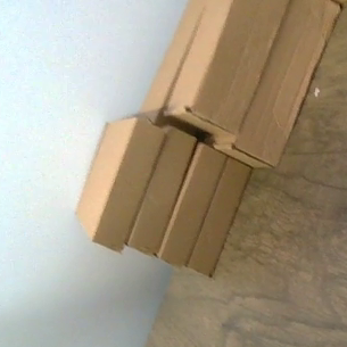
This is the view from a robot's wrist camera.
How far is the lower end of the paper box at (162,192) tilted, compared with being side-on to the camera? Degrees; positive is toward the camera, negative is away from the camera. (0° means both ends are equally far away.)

2

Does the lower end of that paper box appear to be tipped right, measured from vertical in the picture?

No.

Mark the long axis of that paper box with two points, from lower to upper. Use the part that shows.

(141,251) and (185,133)

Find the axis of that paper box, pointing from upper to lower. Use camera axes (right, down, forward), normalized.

x=-0.36, y=0.93, z=-0.08

